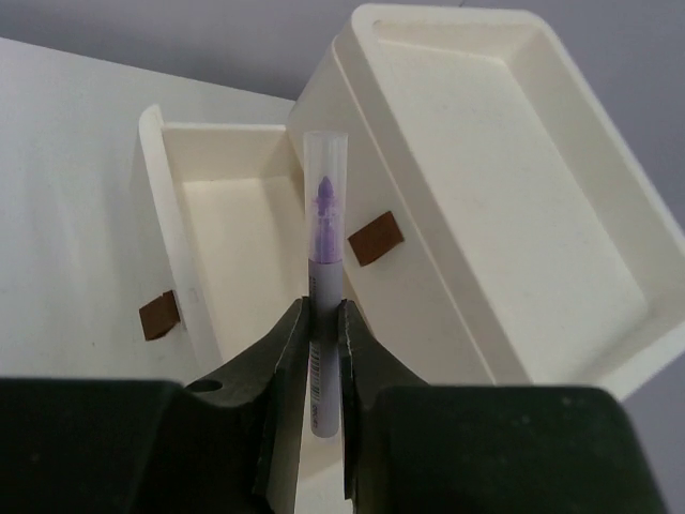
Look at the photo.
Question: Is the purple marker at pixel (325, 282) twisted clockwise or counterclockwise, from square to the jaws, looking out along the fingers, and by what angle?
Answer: 1° clockwise

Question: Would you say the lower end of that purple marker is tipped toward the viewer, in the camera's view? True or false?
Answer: false

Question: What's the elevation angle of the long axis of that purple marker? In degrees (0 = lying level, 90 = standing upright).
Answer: 42°

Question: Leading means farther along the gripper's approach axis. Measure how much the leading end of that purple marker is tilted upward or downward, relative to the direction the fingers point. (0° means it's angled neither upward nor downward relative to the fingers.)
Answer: 61° upward

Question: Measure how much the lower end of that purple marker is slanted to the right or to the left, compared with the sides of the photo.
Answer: 1° to the left

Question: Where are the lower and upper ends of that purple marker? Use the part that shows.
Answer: (323, 437) and (327, 132)

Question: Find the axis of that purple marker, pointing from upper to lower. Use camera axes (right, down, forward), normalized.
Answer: [-0.03, 0.93, 0.36]

